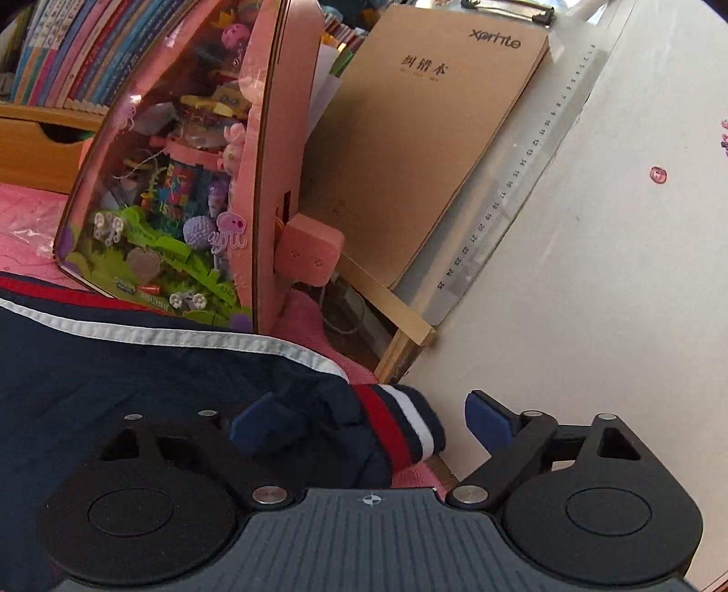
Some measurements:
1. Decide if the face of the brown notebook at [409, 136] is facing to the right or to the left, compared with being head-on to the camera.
Left.
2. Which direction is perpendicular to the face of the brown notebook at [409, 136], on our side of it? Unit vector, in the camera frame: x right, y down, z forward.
[-0.54, -0.06, -0.84]
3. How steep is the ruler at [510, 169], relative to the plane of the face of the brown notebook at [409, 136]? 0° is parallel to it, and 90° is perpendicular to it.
0°.
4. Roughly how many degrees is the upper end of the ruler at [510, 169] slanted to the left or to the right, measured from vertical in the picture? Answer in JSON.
{"direction": "right", "degrees": 32}
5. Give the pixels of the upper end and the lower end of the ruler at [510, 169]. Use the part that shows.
[595, 28] and [415, 313]
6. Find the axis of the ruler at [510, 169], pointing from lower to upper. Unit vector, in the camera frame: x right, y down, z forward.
[0.51, -0.81, -0.28]
